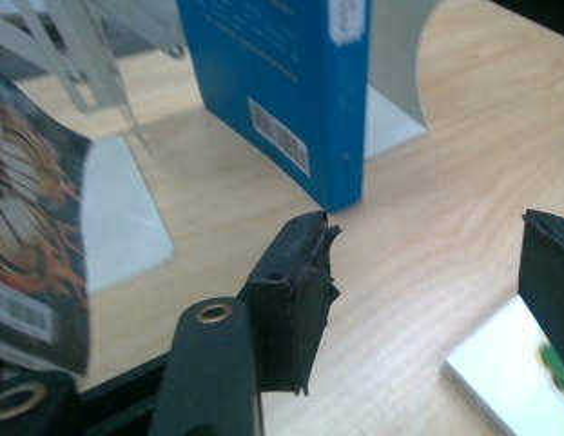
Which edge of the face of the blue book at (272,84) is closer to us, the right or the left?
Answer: right
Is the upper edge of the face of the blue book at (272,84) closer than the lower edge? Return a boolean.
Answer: true
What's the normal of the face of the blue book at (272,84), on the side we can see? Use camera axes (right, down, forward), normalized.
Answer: [-0.81, 0.50, -0.31]
